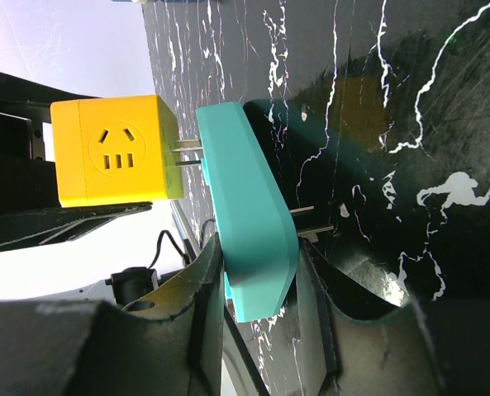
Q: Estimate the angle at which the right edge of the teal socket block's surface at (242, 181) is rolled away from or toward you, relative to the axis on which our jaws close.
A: 2 degrees toward
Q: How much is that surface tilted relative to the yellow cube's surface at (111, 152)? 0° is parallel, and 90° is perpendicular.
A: 49 degrees
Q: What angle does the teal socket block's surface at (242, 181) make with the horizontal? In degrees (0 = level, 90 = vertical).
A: 82 degrees
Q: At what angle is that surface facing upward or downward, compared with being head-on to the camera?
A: 52 degrees up
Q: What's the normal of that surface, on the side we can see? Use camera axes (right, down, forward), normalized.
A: [-0.09, -0.75, -0.65]
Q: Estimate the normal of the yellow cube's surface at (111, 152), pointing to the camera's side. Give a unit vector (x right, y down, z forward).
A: [0.02, 0.00, -1.00]
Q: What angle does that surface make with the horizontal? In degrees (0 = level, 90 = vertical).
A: 73 degrees
